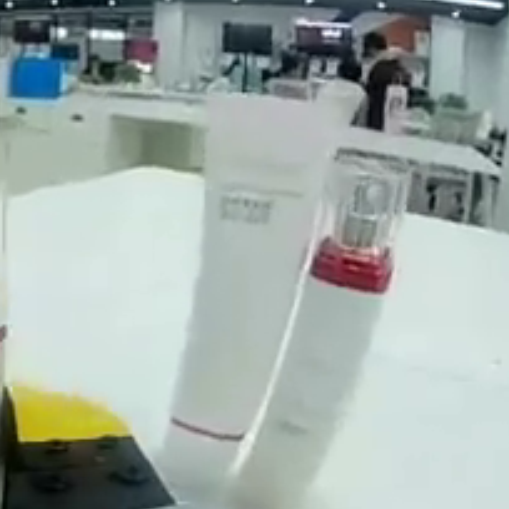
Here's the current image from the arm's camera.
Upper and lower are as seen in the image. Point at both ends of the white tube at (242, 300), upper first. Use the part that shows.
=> (275, 97) and (176, 493)
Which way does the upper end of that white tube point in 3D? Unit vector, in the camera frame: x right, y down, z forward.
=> (0.19, -0.95, -0.24)
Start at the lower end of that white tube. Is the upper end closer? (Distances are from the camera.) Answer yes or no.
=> Yes.
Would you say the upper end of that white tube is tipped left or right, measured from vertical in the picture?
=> Right.
